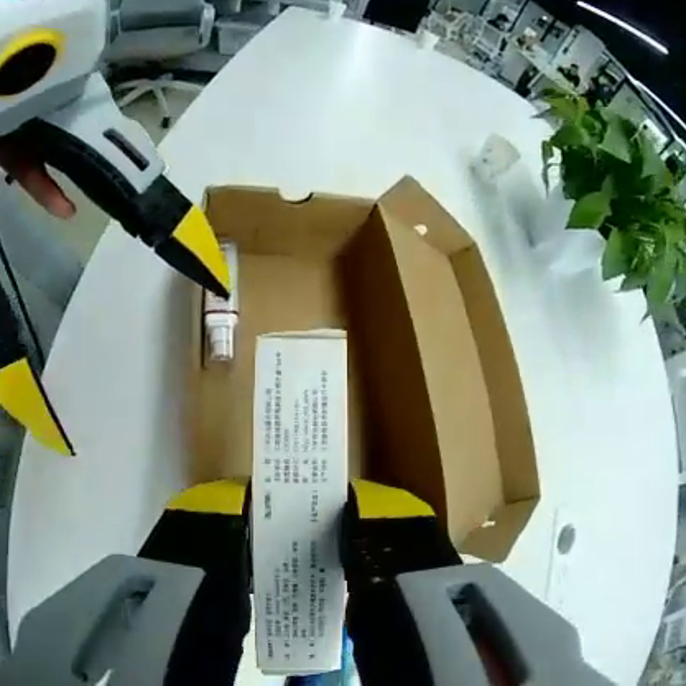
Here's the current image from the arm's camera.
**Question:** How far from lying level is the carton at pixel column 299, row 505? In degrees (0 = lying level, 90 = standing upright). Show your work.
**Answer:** Ends: upper column 302, row 329; lower column 296, row 675
Axis, lower to upper (right, down, forward): x=-0.02, y=-0.96, z=0.27
Up: x=0.34, y=-0.38, z=-0.86
Result: 7 deg

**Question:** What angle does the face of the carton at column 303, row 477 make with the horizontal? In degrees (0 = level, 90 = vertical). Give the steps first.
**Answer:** Normal (right, down, forward): x=0.15, y=-0.27, z=-0.95
Up: x=0.34, y=-0.38, z=-0.86
Result: 14 deg

